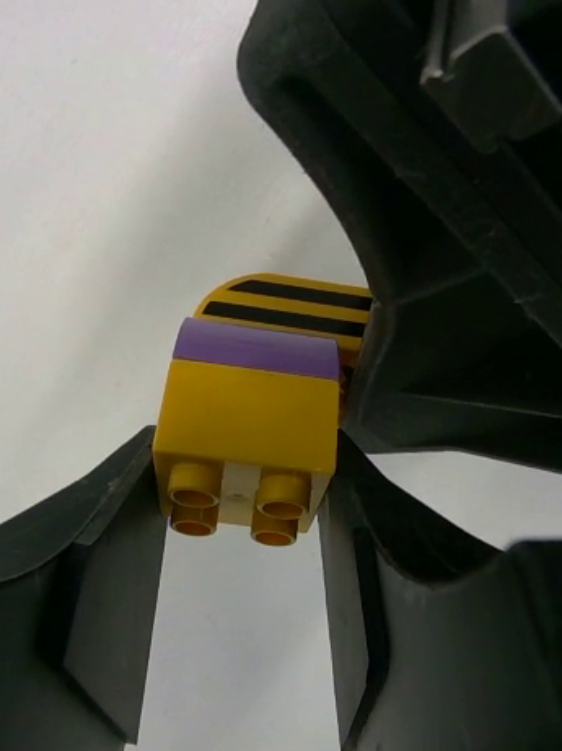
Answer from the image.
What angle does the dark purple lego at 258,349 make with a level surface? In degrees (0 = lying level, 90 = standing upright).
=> 3°
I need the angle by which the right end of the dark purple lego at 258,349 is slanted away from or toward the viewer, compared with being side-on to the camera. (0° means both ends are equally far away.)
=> 3° toward
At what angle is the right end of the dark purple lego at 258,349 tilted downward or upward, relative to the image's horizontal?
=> 7° down
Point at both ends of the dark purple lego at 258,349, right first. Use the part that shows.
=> 341,359 and 175,338
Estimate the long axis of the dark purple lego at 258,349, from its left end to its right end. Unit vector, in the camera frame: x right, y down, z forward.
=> [0.99, 0.13, -0.01]
